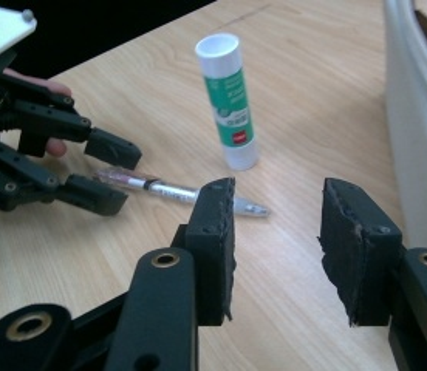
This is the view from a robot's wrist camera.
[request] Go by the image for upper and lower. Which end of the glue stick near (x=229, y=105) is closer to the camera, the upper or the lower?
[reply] the upper end
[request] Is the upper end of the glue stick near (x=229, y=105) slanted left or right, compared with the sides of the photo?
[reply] left
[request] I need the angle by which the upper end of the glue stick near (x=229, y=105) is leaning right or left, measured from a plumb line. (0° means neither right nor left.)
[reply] 0°
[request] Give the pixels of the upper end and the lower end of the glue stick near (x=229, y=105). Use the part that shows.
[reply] (x=213, y=34) and (x=244, y=170)
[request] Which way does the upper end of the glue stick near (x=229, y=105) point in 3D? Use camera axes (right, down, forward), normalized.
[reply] (-0.22, -0.63, -0.74)
